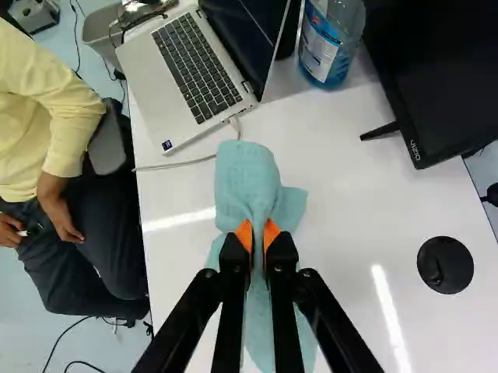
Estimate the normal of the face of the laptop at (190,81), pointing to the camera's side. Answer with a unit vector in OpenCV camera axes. x=-0.14, y=-0.21, z=-0.97
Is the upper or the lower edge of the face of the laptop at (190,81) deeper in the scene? Upper.
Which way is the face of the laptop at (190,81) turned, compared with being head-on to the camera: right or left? Left.
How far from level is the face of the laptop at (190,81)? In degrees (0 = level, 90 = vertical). 2 deg.
